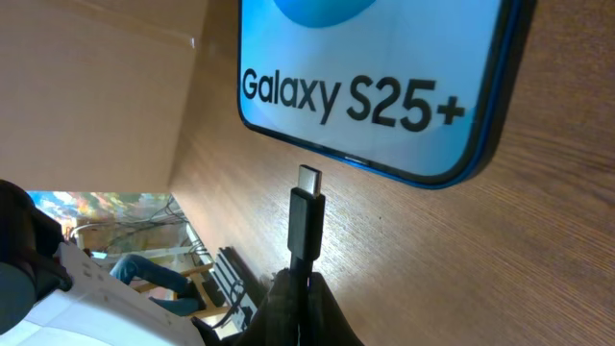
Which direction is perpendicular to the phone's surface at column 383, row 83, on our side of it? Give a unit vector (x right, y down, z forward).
(-0.74, 0.12, -0.67)

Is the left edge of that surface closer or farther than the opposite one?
farther

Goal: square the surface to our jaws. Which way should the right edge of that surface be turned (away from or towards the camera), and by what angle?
turn it 48 degrees away from the camera

